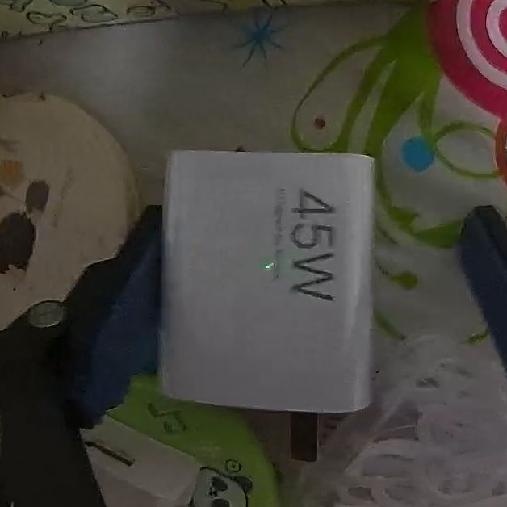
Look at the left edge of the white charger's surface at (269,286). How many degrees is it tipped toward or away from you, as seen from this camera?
Away from me by 8 degrees.
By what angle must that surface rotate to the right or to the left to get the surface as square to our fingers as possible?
Turn it to the right by 2 degrees.
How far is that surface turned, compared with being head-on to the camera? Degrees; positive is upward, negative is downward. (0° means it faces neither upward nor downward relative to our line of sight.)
-5
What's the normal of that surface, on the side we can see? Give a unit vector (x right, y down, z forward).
x=-0.16, y=0.03, z=-0.99
